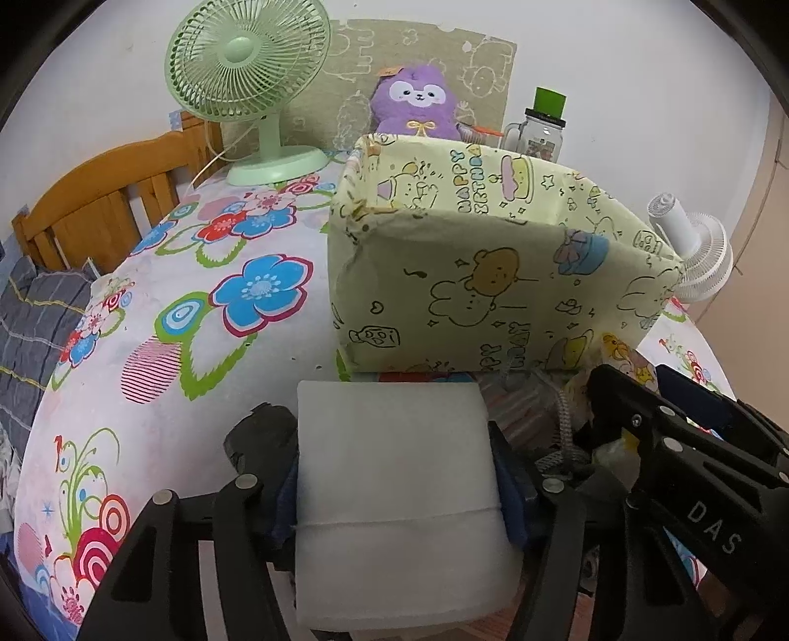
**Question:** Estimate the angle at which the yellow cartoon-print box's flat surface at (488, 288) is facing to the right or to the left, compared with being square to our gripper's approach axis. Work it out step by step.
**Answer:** Normal (right, down, forward): [0.07, 0.73, -0.68]
Fingers: [0.00, -0.19, 0.98]
Result: To the right by 5°

